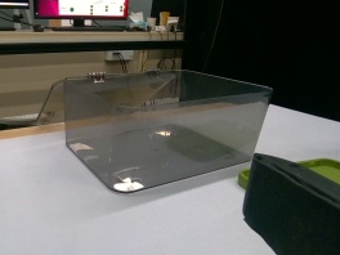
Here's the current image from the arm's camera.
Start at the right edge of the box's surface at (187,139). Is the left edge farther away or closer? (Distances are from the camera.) closer
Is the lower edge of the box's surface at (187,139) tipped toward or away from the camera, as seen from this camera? away from the camera
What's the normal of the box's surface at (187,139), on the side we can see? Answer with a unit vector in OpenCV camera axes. x=0.63, y=0.34, z=-0.70
